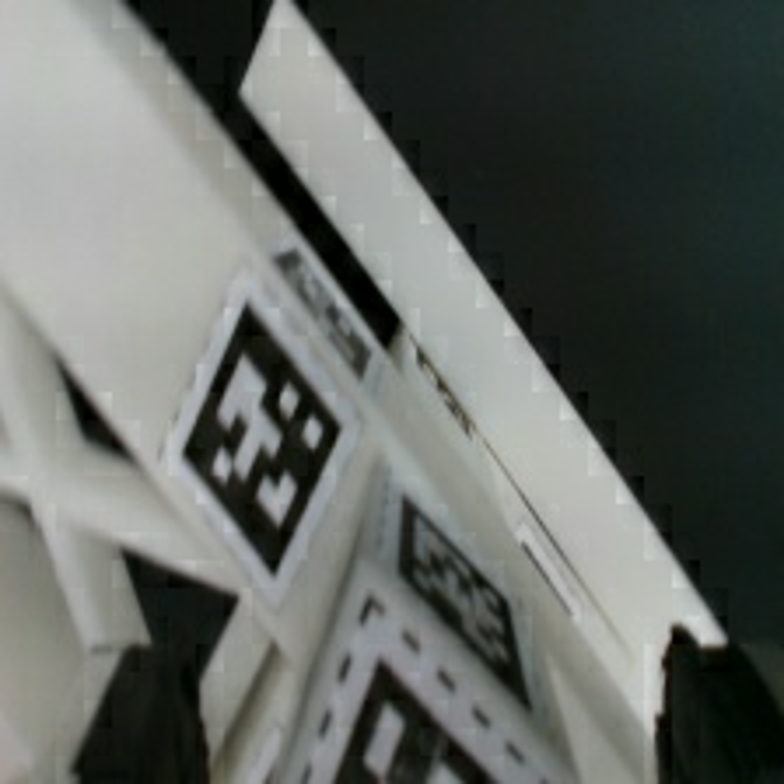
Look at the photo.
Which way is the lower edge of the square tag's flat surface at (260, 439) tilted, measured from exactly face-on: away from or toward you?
away from me
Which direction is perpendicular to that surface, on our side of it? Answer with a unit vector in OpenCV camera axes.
[-0.05, 0.19, -0.98]
